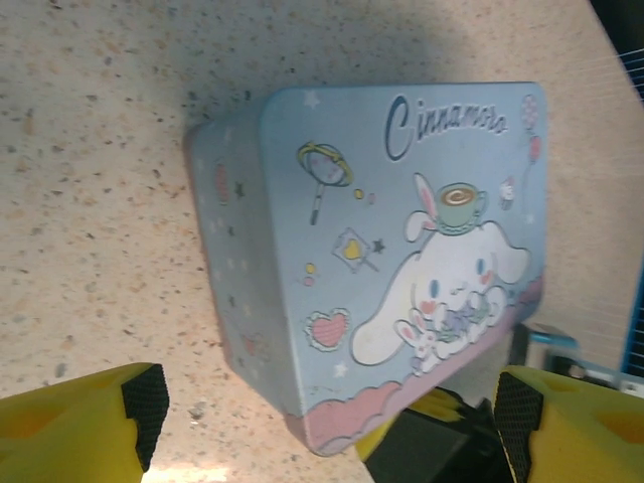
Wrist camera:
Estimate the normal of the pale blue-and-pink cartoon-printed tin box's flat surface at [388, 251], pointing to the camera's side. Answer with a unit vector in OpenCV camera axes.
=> (0.58, 0.11, -0.81)
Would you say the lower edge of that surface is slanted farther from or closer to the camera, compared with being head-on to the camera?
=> farther
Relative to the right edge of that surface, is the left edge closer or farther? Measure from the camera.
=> closer
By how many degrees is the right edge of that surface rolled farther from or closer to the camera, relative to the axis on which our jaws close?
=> farther by 36 degrees
